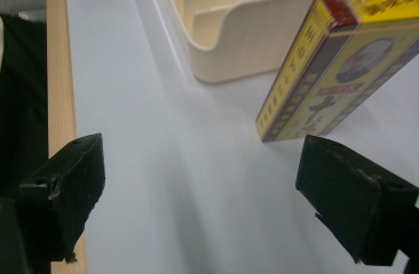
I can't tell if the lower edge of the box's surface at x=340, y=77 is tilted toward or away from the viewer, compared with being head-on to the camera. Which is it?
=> away
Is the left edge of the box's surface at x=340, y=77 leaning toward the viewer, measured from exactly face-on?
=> yes
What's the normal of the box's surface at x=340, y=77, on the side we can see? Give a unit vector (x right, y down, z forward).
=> (0.13, 0.89, -0.43)
